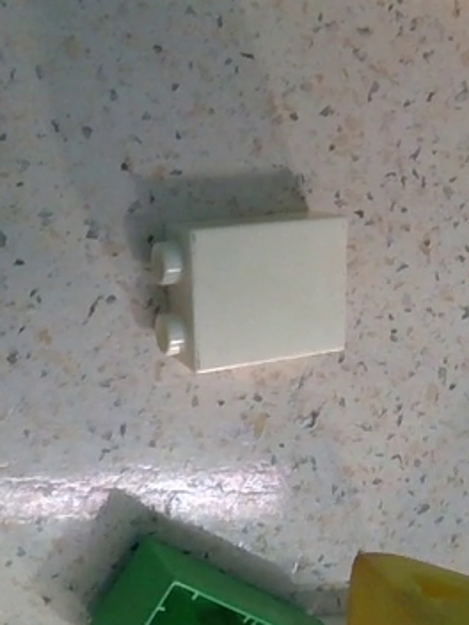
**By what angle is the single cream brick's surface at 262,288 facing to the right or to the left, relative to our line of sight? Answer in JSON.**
{"direction": "right", "degrees": 29}

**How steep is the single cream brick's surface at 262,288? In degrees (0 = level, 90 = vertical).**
0 degrees

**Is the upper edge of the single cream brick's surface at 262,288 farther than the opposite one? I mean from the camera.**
no

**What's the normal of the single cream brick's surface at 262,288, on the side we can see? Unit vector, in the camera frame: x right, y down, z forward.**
[0.44, 0.20, -0.88]

